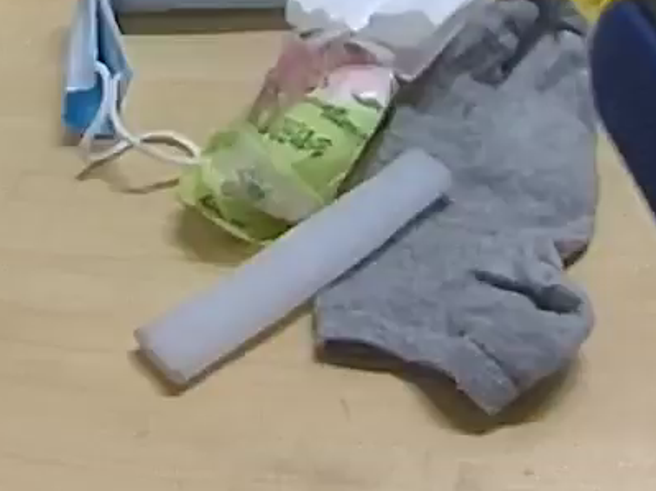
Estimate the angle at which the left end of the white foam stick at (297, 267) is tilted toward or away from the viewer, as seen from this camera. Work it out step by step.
Ends: left (148, 368); right (439, 158)
Axis, right to left (right, down, forward): [-0.73, 0.56, -0.39]
Result: toward by 22 degrees
